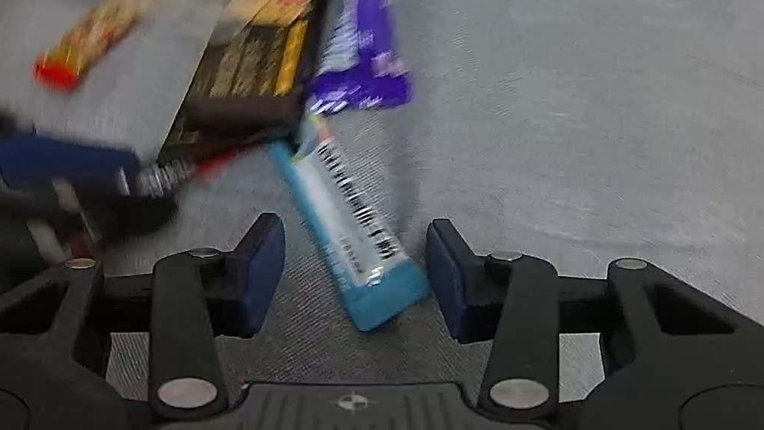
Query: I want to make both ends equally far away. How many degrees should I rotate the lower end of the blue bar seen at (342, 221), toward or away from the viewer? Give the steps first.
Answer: Ends: lower (398, 316); upper (287, 125)
Axis, upper to lower (right, down, forward): [0.47, 0.75, -0.46]
Result: turn it 30° away from the viewer
